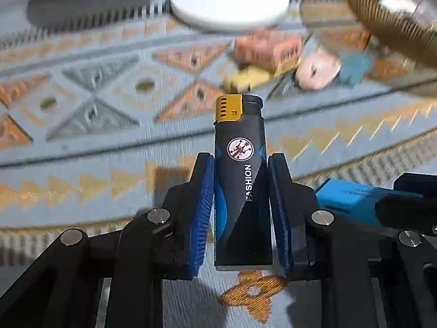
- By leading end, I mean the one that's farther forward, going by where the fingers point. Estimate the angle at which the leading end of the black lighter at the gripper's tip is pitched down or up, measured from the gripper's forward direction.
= Up by 39 degrees
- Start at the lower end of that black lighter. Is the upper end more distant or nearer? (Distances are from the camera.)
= More distant
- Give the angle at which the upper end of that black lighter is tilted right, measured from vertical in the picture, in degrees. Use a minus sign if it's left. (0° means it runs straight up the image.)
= -2
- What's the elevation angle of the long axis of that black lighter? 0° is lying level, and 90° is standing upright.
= 10 degrees
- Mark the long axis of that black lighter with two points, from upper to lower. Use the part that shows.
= (238, 94) and (243, 269)
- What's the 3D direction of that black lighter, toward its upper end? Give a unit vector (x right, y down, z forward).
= [0.01, -0.94, 0.34]
